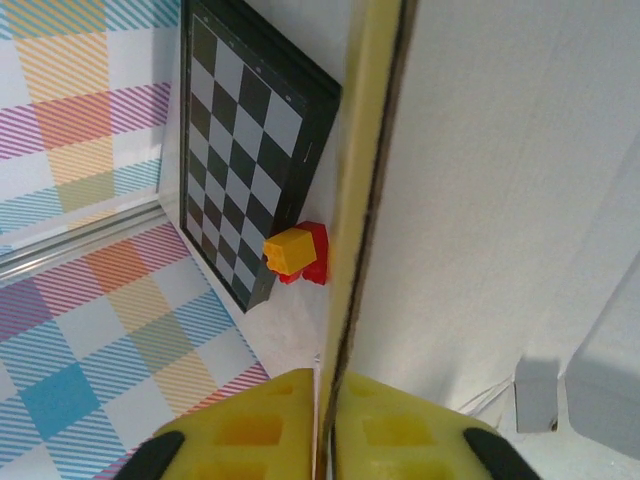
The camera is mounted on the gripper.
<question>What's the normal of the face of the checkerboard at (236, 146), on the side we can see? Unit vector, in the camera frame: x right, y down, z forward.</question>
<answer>x=-0.72, y=0.40, z=-0.57</answer>
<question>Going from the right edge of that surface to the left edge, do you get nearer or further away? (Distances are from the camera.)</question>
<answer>Further away.</answer>
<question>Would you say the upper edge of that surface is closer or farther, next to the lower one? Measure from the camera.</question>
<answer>Closer.</answer>
